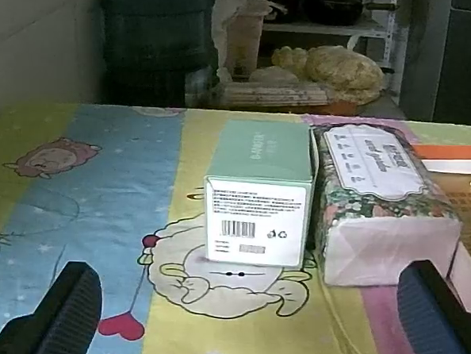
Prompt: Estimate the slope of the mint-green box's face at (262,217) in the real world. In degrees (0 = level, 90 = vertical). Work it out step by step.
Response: Normal (right, down, forward): [-0.12, 0.46, -0.88]
Up: [0.01, -0.86, -0.51]
Result: 87 deg

